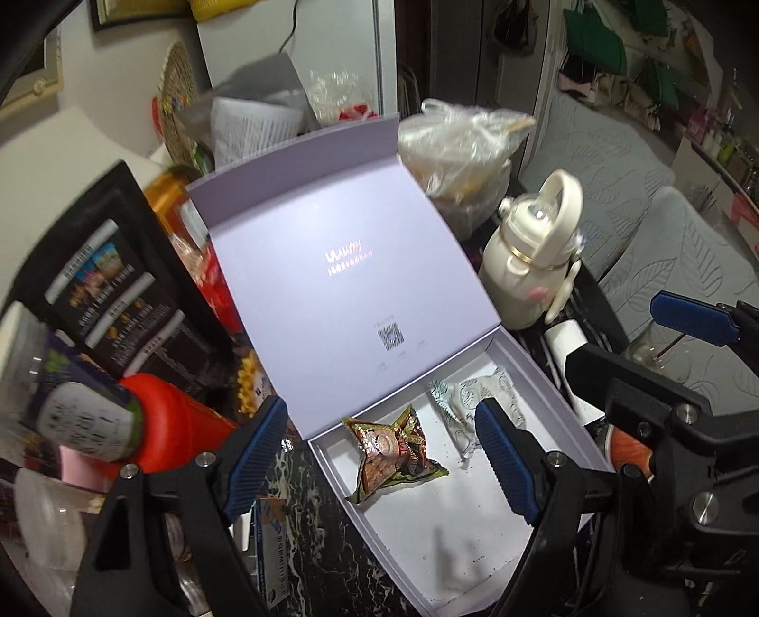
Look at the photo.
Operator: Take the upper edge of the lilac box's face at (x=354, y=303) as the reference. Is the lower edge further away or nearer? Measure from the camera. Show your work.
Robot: Normal (right, down, forward): x=0.18, y=-0.21, z=-0.96
Result: Nearer.
